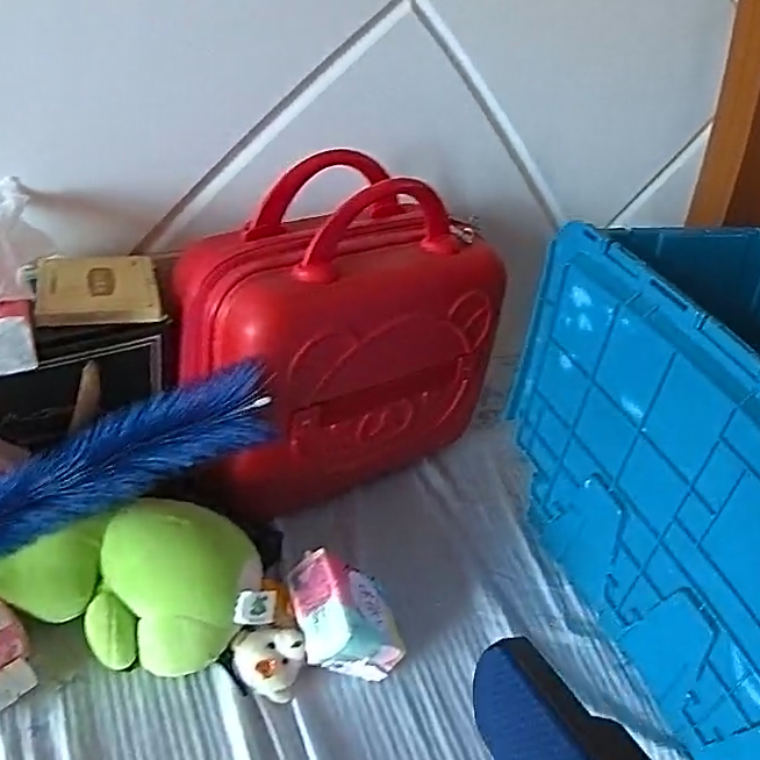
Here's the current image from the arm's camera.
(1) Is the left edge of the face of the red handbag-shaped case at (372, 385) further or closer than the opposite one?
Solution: Closer
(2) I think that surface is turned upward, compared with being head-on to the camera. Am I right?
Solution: No
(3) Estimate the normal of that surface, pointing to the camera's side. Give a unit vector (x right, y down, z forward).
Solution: [0.63, 0.50, -0.59]
